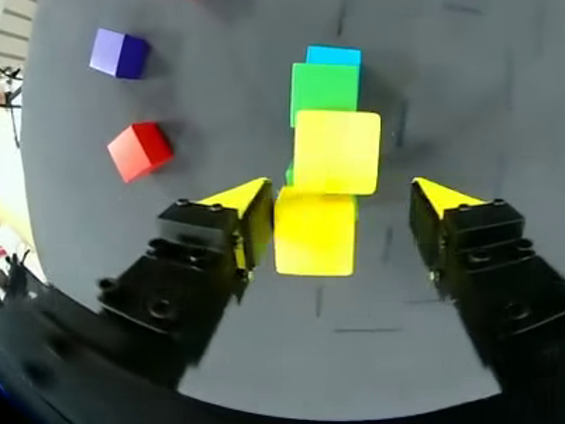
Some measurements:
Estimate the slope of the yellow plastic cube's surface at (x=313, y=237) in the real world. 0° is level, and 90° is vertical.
2 degrees
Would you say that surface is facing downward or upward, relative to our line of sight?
downward
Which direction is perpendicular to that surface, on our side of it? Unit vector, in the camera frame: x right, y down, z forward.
x=-0.14, y=0.33, z=-0.93
